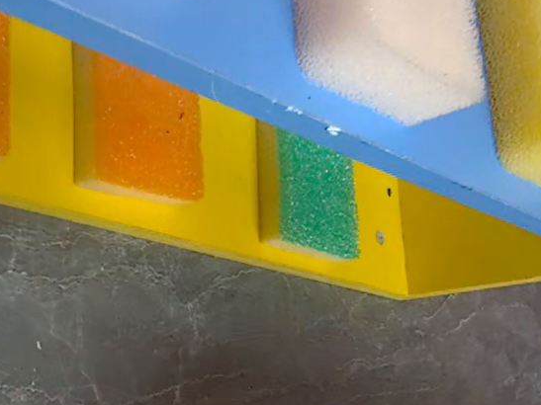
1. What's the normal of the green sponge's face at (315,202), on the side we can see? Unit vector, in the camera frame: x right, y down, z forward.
(0.75, -0.21, -0.63)
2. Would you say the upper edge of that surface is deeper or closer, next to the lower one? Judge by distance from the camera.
deeper
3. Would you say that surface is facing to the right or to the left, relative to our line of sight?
to the right
